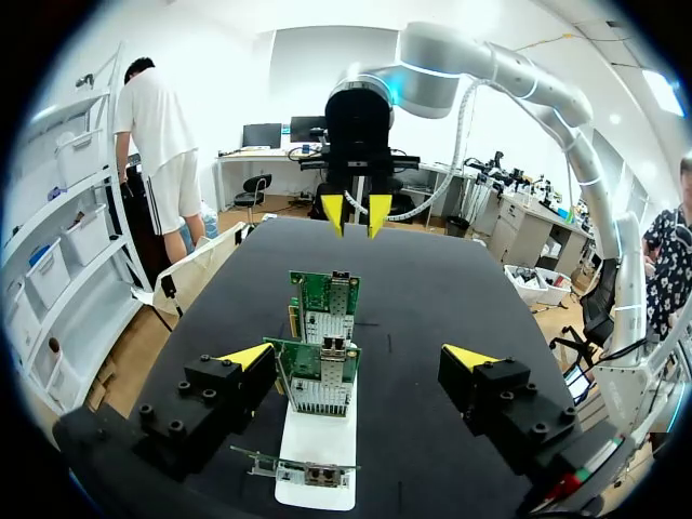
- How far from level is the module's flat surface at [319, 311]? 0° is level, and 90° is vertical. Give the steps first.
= Normal (right, down, forward): x=-0.10, y=0.46, z=-0.88
Up: x=0.08, y=-0.84, z=-0.54
Result: 85 degrees
